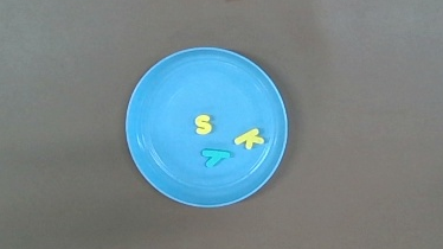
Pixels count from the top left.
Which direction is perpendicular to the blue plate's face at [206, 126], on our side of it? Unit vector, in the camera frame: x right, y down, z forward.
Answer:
(-0.10, 0.14, -0.99)
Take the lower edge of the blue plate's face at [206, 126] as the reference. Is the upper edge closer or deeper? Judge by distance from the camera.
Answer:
closer
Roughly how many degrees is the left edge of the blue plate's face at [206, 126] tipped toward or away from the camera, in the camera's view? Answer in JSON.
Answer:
{"direction": "away", "degrees": 8}
